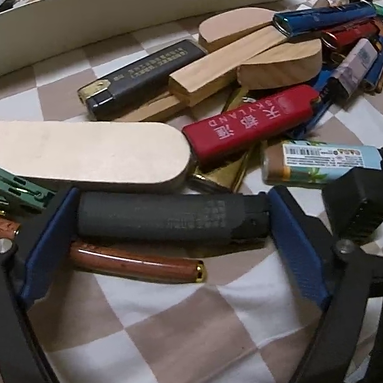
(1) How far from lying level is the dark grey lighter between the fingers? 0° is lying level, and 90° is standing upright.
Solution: 5°
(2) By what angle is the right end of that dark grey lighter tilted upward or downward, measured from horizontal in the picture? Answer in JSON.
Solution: {"direction": "down", "degrees": 1}
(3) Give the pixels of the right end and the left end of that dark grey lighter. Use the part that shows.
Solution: (x=270, y=217) and (x=77, y=215)
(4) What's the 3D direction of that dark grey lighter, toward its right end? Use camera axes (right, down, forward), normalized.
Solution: [1.00, 0.00, 0.05]
